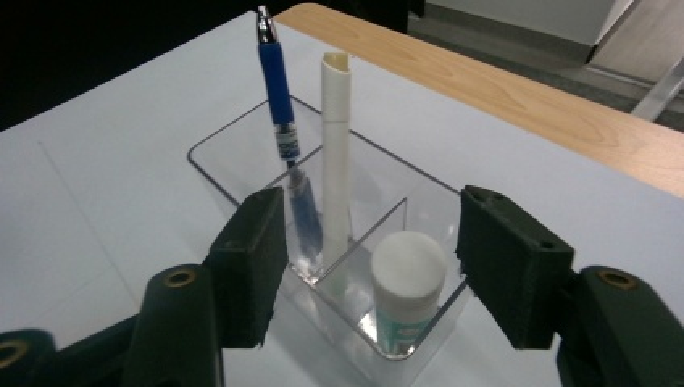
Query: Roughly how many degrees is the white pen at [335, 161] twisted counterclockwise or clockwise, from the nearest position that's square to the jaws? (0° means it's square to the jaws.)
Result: 0°
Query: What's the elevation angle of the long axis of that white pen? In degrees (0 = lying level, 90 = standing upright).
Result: 64°
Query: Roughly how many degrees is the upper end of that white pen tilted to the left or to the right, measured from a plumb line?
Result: Right by 9°
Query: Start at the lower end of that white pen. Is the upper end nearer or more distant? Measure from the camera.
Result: Nearer
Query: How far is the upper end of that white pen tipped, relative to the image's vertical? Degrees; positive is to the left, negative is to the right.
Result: 0
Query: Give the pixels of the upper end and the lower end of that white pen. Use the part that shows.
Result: [335, 52] and [336, 265]
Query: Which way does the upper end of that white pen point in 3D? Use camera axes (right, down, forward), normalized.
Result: [0.00, -0.90, -0.44]
